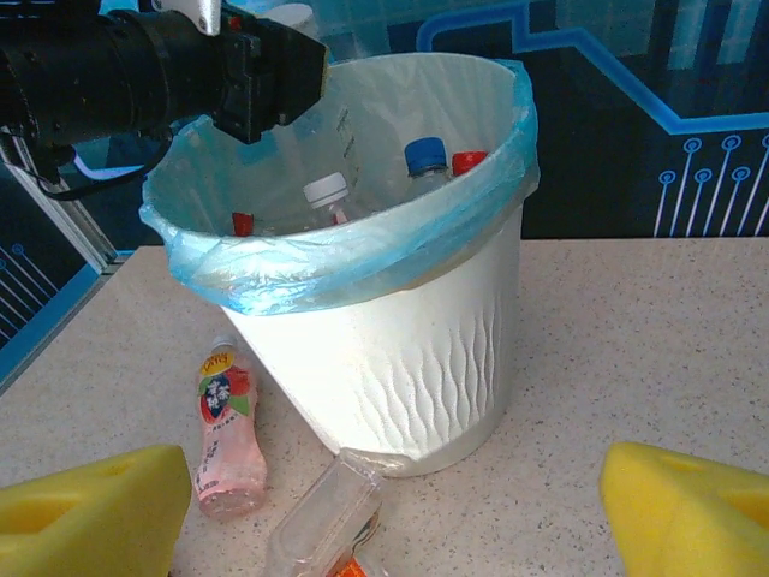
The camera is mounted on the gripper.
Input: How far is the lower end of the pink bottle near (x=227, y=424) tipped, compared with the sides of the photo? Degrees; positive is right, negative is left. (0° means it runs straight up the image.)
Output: 4
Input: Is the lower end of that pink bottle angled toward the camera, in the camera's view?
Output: Yes.
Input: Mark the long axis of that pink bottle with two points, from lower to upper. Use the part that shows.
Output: (x=233, y=518) and (x=222, y=337)
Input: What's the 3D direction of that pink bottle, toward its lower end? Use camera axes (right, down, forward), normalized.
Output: x=0.28, y=0.66, z=-0.70
